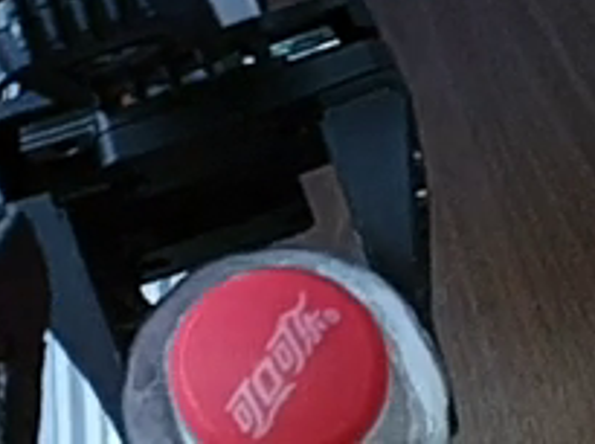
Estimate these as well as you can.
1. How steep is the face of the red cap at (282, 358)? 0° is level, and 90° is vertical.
17 degrees
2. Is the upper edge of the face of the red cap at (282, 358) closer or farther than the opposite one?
Farther
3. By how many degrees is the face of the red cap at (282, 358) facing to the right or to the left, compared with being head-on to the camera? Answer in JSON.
{"direction": "left", "degrees": 6}
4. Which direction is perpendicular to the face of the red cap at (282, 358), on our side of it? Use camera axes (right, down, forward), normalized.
[-0.09, -0.35, -0.93]
